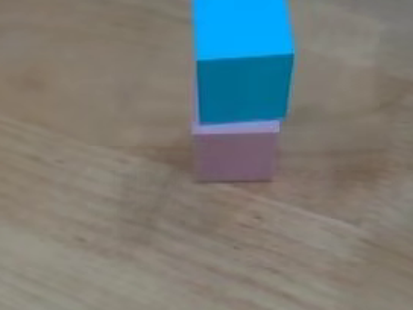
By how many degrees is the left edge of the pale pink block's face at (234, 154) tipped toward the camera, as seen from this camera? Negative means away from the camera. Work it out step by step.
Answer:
Normal (right, down, forward): (0.00, 0.79, -0.61)
Result: 2
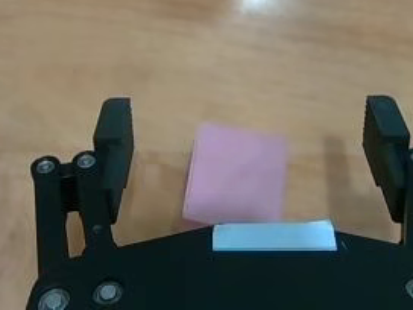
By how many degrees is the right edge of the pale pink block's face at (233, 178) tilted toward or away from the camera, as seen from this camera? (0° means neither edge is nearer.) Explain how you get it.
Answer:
Normal (right, down, forward): (0.03, -0.27, -0.96)
Result: 4° away.
